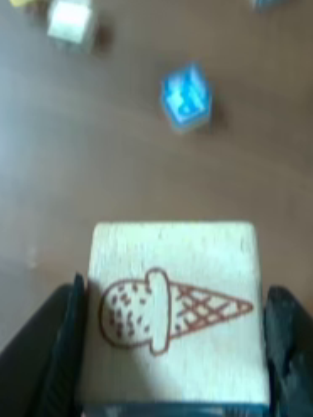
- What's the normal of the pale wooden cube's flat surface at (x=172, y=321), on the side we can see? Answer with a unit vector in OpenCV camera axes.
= x=-0.08, y=-0.43, z=-0.90
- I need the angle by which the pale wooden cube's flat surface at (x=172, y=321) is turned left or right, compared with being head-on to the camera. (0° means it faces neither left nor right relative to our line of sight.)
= Left by 3 deg
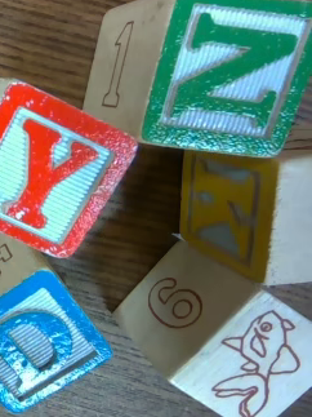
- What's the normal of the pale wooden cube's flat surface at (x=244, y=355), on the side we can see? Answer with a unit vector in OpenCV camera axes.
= x=0.50, y=0.31, z=-0.81
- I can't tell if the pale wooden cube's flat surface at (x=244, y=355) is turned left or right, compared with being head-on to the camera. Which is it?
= Right
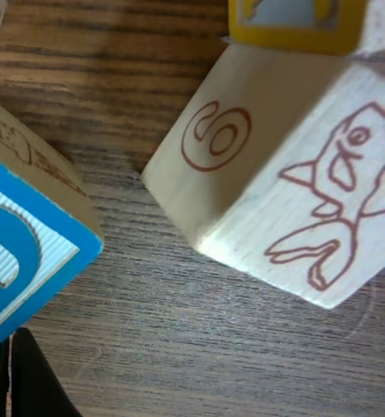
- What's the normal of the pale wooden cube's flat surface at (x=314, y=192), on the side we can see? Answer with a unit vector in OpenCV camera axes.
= x=0.37, y=0.46, z=-0.81
